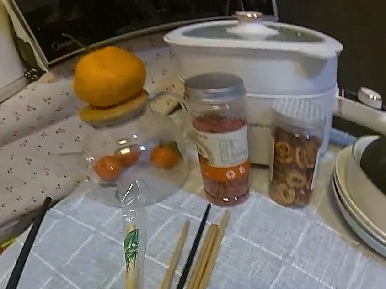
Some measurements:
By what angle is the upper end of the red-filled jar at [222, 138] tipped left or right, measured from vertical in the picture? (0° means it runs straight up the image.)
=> Left by 9 degrees.
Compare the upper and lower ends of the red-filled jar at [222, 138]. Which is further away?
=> The lower end.
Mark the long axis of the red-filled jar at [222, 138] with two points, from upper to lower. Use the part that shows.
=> [208, 73] and [230, 205]
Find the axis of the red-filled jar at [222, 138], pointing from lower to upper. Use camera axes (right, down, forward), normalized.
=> [-0.17, -0.89, -0.43]
